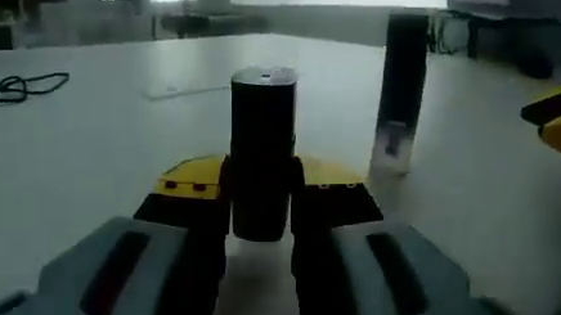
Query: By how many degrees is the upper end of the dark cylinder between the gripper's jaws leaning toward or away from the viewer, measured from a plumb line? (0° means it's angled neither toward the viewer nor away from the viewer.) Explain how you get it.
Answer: Ends: upper (264, 67); lower (256, 241)
Axis, lower to upper (right, down, forward): [0.05, -0.89, -0.45]
Up: [0.04, -0.85, -0.52]
Result: away from the viewer by 4°
